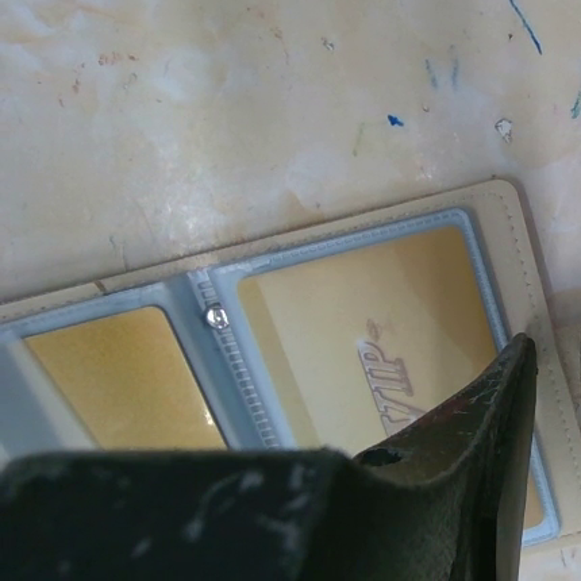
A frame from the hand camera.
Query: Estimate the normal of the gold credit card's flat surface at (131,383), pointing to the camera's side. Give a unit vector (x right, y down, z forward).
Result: (-0.35, 0.28, -0.89)
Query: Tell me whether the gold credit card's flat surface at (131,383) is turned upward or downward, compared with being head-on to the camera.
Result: down
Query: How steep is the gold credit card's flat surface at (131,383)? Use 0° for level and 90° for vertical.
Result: 1°
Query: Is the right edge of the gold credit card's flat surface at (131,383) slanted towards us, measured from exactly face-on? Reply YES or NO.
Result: YES
